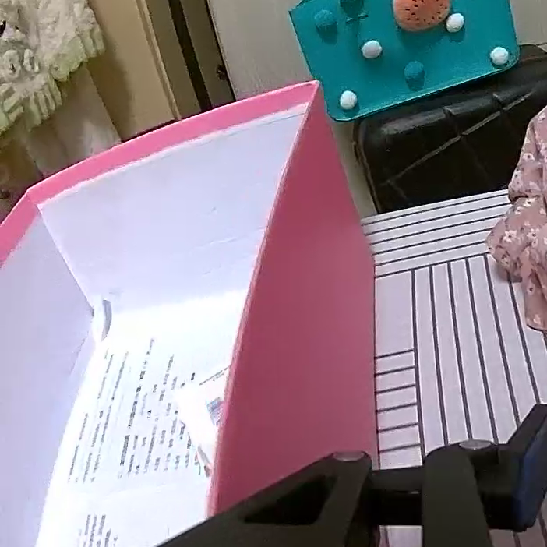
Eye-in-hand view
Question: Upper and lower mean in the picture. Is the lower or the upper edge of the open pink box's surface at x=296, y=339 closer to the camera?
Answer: Lower.

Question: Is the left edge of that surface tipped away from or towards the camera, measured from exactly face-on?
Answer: Towards.

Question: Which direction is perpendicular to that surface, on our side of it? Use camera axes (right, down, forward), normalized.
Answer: [0.91, -0.22, -0.35]

